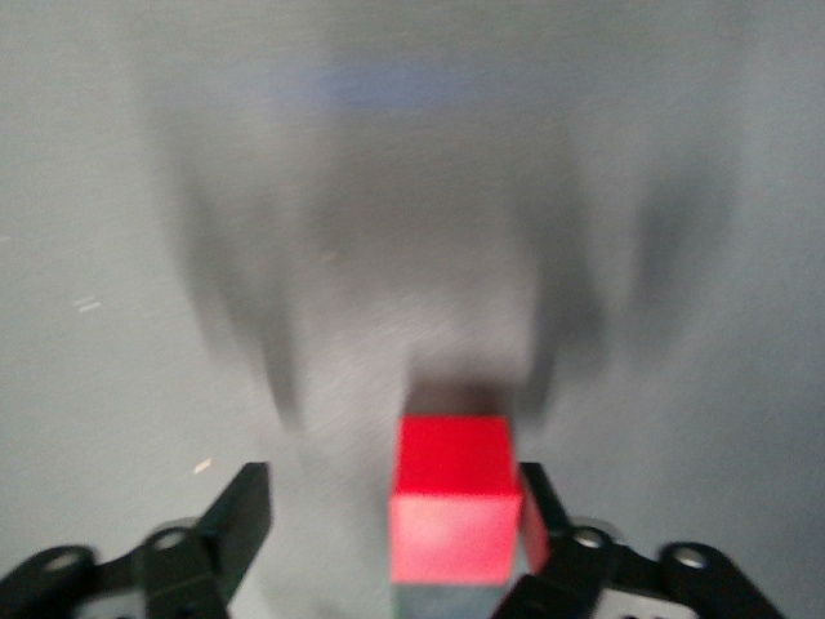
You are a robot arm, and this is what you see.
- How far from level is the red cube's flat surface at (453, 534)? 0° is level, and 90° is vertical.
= 3 deg
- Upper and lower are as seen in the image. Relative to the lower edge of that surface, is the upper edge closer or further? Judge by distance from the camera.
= closer
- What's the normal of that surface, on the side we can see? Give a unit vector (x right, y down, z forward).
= x=-0.04, y=0.36, z=-0.93
